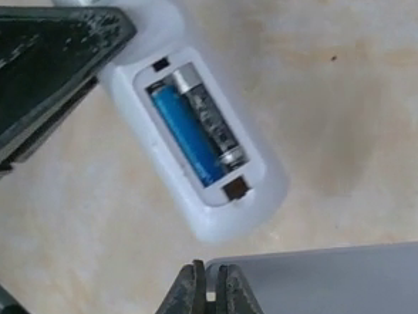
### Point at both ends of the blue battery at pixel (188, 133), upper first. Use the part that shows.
(159, 85) and (216, 181)

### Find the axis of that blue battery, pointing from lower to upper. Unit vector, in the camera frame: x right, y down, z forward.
(-0.52, -0.86, 0.00)

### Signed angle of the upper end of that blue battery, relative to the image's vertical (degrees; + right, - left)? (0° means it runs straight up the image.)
-31

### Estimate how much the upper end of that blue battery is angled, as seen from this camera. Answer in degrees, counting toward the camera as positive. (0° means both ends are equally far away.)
-3

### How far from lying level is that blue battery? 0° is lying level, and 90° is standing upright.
18 deg

